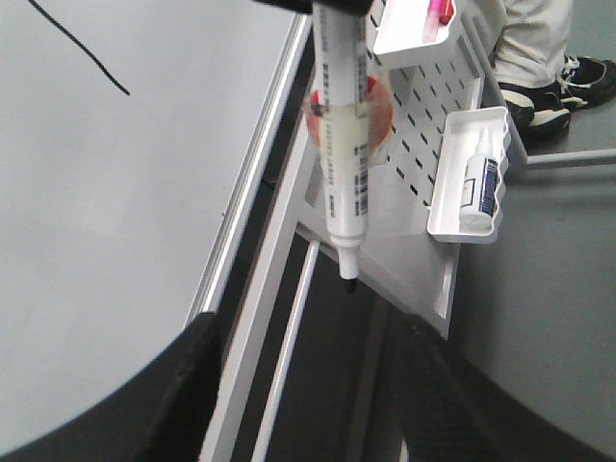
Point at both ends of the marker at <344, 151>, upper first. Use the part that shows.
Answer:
<338, 1> and <349, 289>
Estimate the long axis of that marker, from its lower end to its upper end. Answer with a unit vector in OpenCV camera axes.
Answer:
[-0.07, -0.85, -0.52]
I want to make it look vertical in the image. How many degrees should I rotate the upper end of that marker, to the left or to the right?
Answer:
turn it 2° right
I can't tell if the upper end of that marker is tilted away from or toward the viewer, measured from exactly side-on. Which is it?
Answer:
toward
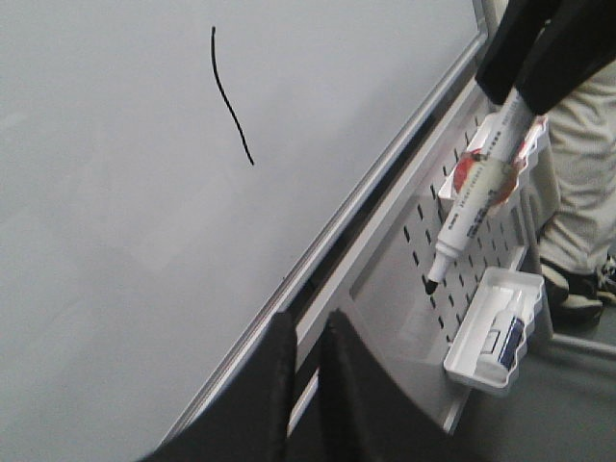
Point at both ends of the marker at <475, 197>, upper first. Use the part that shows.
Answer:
<528, 93> and <426, 293>
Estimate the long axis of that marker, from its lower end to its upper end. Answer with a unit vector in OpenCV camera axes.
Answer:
[0.37, -0.89, -0.28]
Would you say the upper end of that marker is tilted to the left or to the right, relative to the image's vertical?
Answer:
right
